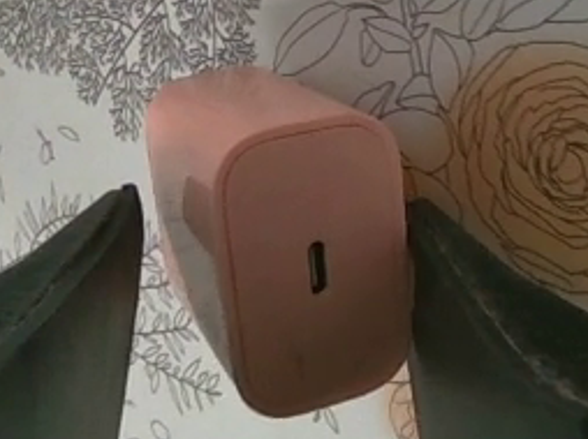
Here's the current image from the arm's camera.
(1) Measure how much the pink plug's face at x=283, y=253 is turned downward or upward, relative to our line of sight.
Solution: 22° down
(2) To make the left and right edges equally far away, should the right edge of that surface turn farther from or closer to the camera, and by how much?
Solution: Turn it 18° closer to the camera
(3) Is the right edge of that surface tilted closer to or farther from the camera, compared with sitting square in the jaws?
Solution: Farther
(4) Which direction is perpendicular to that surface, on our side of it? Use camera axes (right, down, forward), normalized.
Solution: (0.31, 0.32, -0.90)
